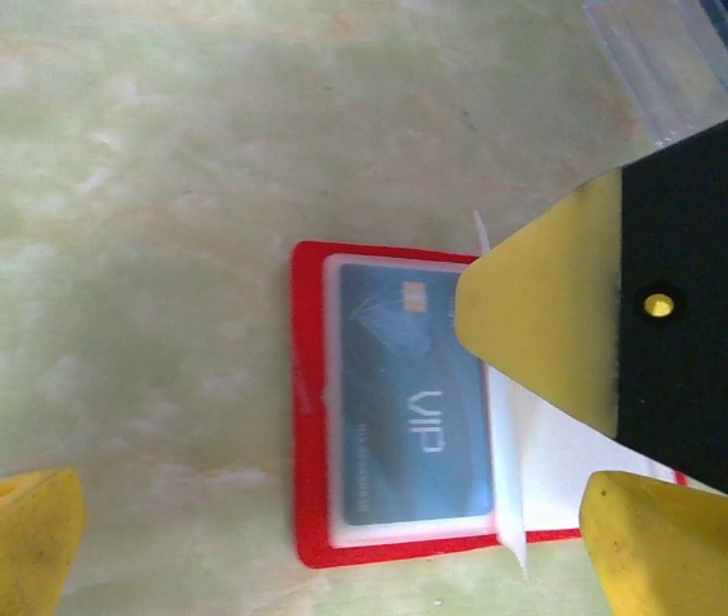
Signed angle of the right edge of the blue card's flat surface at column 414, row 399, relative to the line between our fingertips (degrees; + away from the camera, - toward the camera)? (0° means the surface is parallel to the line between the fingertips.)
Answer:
16
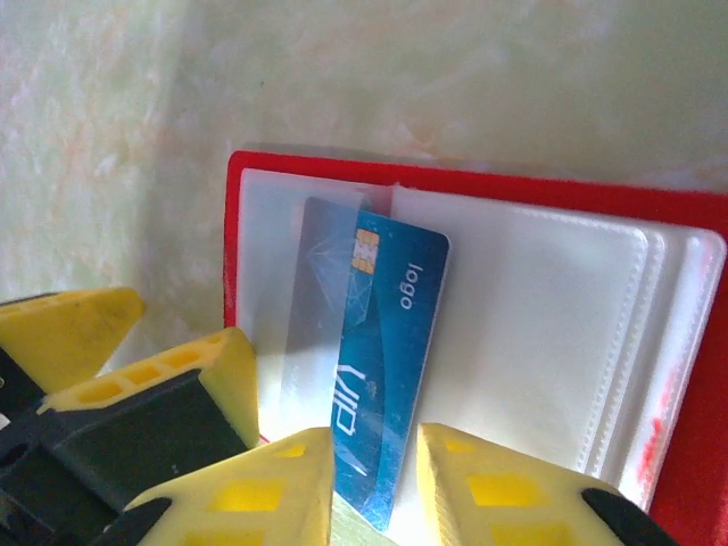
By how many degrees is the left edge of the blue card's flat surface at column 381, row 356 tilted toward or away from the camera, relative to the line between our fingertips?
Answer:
39° away from the camera.
